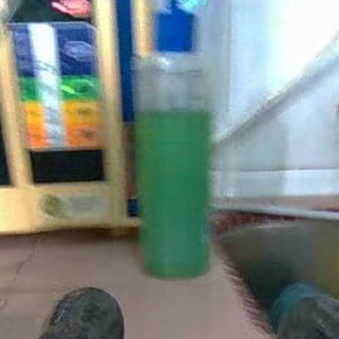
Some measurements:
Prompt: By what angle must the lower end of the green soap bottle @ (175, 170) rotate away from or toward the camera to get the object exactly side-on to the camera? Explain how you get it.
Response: Ends: lower (179, 277); upper (170, 53)
Axis, upper to lower (right, down, forward): (0.04, 0.98, 0.20)
Result: turn it toward the camera by 12 deg

